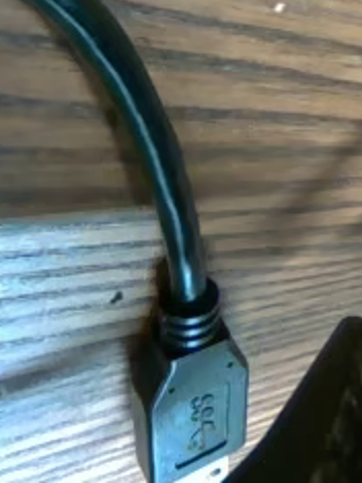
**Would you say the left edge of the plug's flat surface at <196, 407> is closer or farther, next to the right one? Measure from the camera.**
Closer

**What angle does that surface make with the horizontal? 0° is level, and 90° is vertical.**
7 degrees

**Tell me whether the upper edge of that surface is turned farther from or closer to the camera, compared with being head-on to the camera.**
Closer

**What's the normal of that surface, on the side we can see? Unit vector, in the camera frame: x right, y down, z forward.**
(0.38, 0.60, -0.71)

